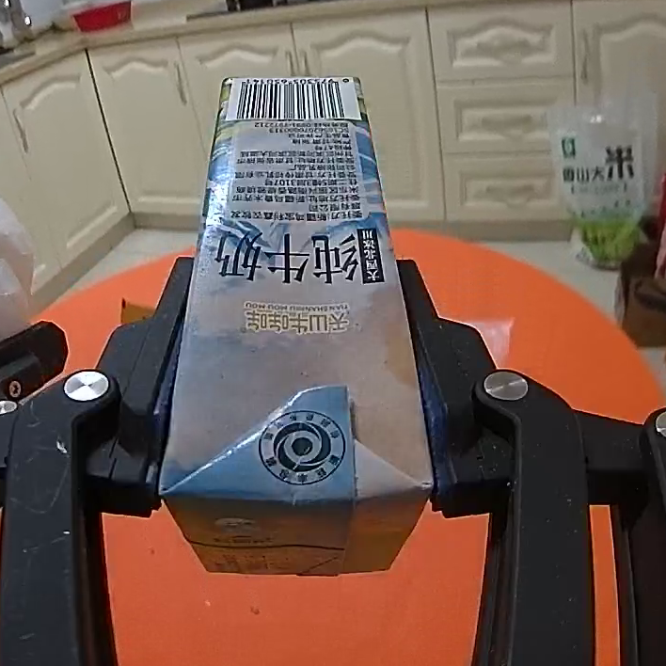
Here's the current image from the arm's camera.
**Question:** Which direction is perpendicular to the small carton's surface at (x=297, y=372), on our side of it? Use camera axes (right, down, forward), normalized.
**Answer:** (0.04, -0.55, -0.83)

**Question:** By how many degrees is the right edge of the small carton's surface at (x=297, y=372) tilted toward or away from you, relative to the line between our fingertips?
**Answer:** Toward by 1 degree.

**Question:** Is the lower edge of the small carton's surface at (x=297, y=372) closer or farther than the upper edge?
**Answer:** Closer.

